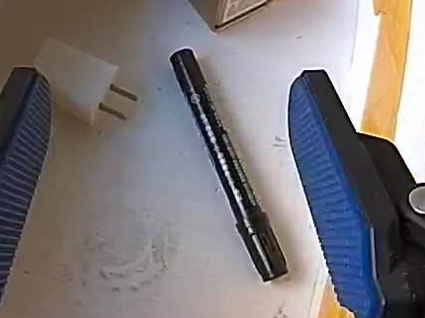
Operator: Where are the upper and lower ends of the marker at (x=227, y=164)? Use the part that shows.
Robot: (x=178, y=50) and (x=277, y=277)
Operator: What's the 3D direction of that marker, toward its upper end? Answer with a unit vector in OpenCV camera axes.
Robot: x=-0.38, y=-0.90, z=0.23
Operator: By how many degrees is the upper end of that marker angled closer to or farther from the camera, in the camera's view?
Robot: 13 deg farther from the camera
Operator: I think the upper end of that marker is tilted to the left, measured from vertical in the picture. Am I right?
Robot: yes
